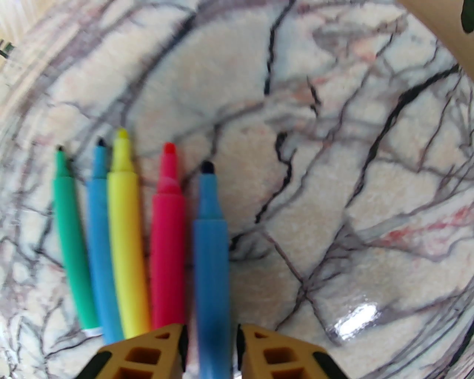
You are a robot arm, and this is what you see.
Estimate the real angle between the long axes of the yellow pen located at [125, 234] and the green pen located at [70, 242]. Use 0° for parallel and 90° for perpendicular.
10 degrees
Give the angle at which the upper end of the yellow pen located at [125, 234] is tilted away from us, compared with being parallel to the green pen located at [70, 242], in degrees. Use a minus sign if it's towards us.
-6
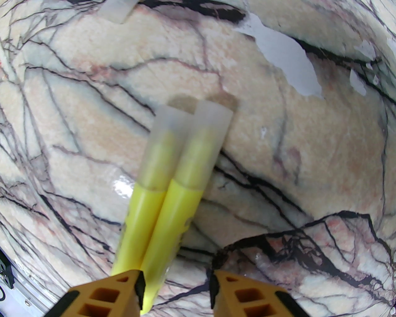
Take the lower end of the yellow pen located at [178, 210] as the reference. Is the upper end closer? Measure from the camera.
yes
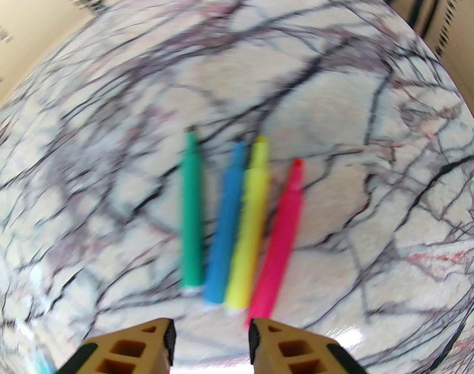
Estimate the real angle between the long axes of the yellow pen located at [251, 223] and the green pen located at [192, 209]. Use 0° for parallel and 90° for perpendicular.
10 degrees
